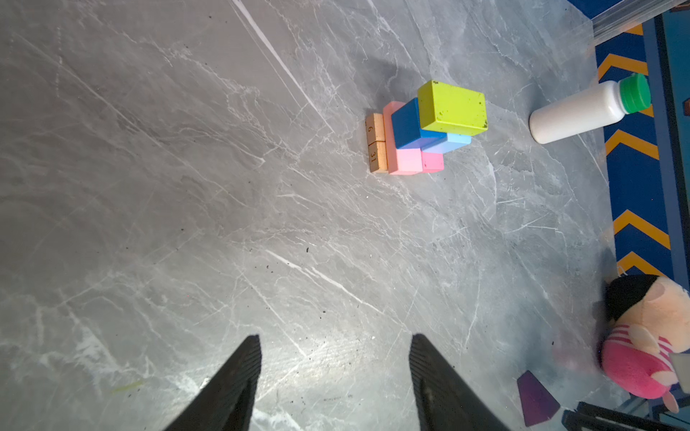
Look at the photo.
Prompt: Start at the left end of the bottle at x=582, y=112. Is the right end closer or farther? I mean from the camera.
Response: closer

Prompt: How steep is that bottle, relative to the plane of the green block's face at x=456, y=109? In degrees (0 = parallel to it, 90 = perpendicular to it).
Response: 87°

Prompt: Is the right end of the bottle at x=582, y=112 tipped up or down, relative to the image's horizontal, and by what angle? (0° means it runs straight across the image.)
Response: 21° up

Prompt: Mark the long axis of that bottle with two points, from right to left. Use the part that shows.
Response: x=648, y=86 and x=530, y=132

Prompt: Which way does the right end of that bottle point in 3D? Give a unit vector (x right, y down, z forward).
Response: x=0.47, y=-0.13, z=-0.87

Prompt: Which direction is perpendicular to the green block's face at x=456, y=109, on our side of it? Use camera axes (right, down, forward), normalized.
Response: x=0.46, y=-0.08, z=-0.89

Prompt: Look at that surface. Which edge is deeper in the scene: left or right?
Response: right

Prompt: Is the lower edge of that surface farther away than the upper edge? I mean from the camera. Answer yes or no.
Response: no

